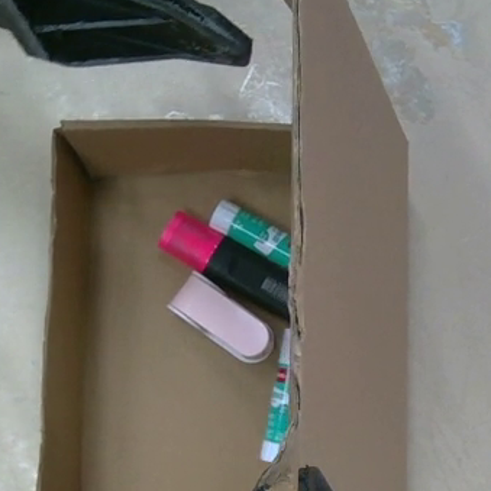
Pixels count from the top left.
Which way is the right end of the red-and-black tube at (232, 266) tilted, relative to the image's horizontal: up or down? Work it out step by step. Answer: Ends: right (295, 305); left (166, 226)
Result: down
